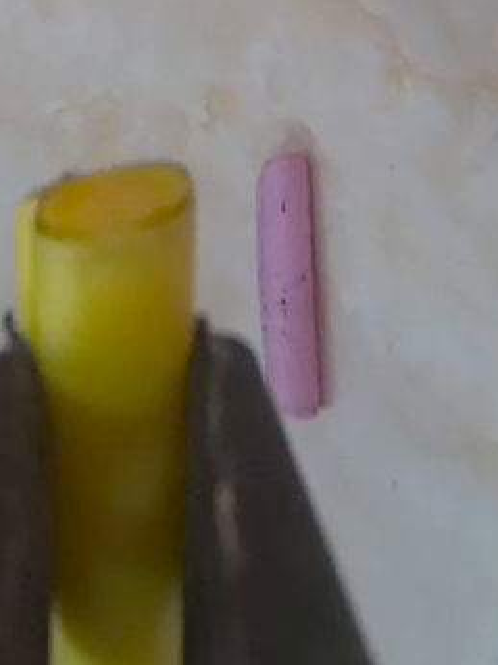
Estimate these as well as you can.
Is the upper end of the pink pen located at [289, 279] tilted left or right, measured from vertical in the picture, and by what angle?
left by 2°
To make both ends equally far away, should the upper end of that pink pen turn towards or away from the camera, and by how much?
turn it away from the camera by 4°
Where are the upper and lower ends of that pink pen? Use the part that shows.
[283, 150] and [295, 417]
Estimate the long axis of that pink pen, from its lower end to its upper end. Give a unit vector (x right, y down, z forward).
[-0.01, -1.00, -0.09]
